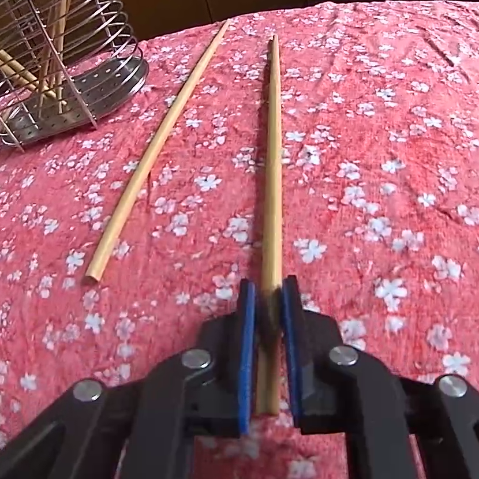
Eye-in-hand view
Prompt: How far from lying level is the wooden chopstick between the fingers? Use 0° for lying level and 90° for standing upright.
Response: 1 deg

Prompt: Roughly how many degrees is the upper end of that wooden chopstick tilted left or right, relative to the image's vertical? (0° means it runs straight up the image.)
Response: right by 1 deg

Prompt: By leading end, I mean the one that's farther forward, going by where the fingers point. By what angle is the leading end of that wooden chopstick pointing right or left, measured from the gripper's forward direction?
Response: right by 2 deg

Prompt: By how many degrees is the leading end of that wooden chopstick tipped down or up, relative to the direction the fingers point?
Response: up by 35 deg

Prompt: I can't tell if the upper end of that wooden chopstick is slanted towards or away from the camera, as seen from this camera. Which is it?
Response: away

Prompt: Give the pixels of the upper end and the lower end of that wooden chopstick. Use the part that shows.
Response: (275, 35) and (268, 414)

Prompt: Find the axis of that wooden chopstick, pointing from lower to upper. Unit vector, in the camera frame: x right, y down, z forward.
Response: (0.07, -0.82, 0.57)

